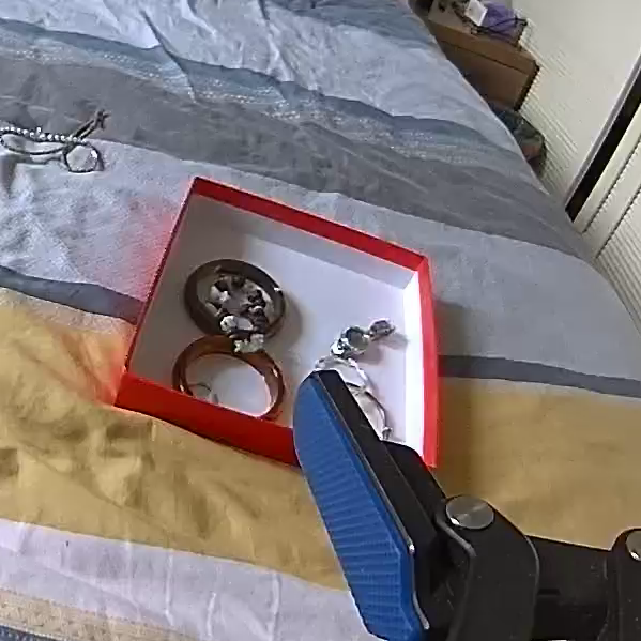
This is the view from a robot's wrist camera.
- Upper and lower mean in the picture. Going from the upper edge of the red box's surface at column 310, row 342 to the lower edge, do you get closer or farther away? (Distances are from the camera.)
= Closer.
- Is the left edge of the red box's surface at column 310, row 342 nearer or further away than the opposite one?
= Nearer.
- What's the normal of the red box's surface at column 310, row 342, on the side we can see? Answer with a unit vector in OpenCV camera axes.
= x=0.40, y=-0.62, z=-0.67
